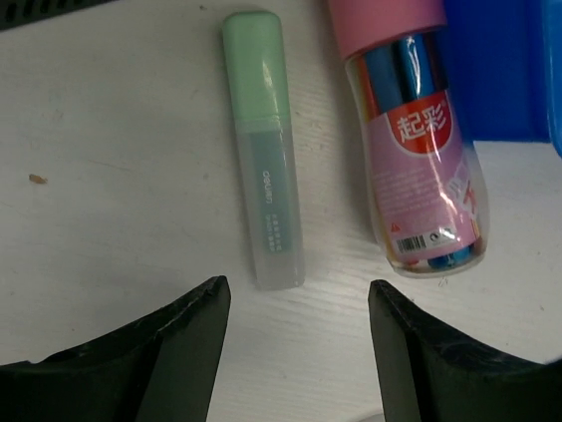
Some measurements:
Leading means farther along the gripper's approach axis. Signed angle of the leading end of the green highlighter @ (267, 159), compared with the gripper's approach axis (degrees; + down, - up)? -57
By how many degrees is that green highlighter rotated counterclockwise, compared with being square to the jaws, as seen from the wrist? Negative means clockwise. 6
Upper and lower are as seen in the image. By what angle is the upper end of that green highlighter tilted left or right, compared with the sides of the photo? 7 degrees left
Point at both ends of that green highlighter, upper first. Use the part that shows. (248, 11) and (283, 289)
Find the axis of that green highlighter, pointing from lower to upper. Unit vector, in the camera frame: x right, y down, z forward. (-0.12, -0.97, -0.22)
